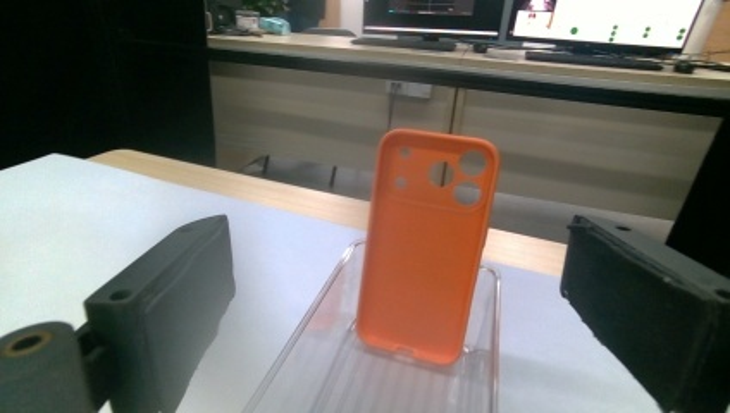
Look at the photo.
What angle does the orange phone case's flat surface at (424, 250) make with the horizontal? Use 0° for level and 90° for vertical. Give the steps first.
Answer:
Normal (right, down, forward): [-0.27, 0.18, -0.95]
Up: [0.05, -0.88, -0.47]
Result: 74 deg
